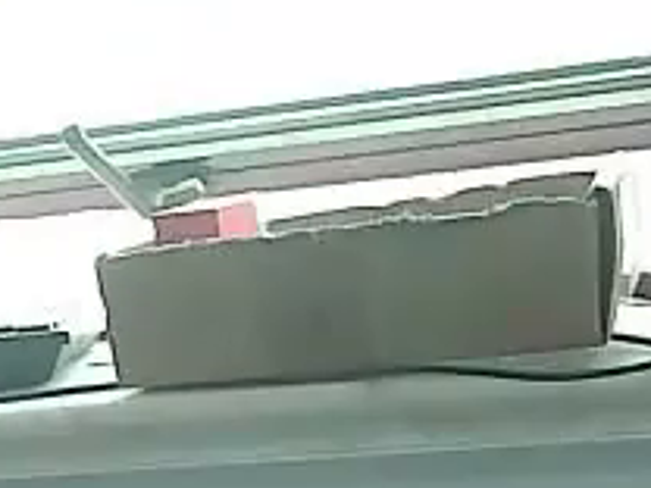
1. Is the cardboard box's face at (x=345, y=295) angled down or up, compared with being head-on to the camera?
Down
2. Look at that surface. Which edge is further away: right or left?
The left edge
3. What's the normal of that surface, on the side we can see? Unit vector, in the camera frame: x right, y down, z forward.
[-0.20, 0.13, -0.97]
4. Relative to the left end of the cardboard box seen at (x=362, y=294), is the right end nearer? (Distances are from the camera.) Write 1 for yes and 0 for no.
1
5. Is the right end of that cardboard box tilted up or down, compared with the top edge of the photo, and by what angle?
8° up
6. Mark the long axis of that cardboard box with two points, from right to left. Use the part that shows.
(x=629, y=259) and (x=106, y=328)
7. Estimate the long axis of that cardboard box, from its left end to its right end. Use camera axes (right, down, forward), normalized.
[0.97, -0.13, -0.21]
